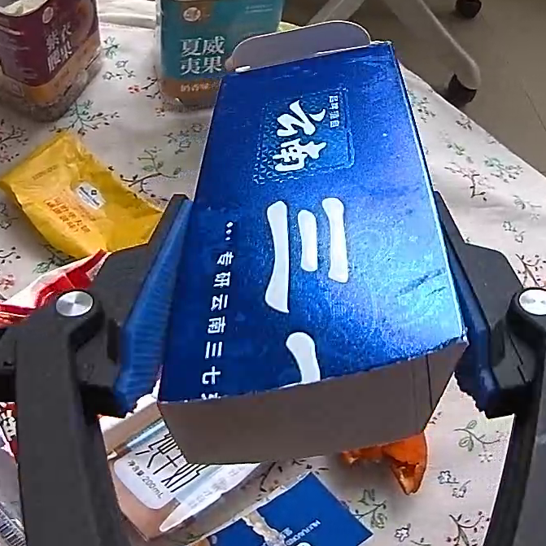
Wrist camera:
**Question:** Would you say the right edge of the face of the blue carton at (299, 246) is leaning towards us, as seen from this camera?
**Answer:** Yes.

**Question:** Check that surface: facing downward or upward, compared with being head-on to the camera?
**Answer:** Up.

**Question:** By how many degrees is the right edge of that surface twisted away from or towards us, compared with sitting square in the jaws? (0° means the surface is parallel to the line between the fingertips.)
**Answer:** 12 degrees towards.

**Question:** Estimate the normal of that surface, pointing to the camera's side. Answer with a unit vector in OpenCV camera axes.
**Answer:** x=-0.24, y=-0.57, z=-0.79

